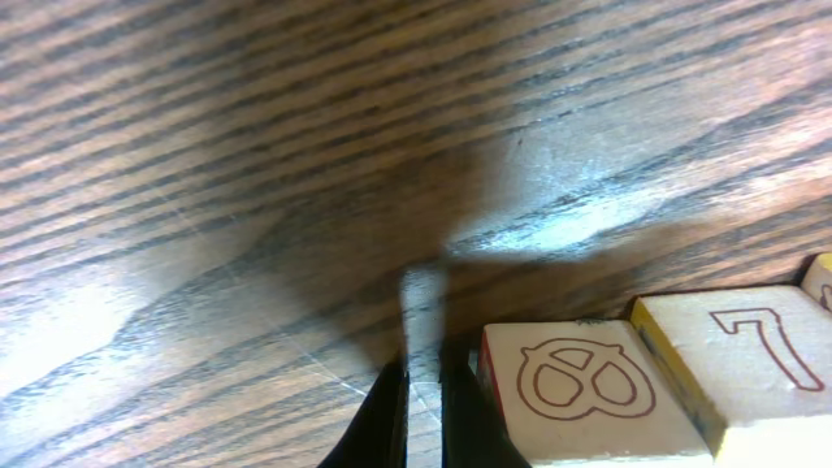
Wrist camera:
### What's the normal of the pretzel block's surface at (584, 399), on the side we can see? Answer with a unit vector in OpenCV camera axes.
[-0.01, -0.83, -0.56]

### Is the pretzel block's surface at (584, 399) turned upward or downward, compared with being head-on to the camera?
Up.

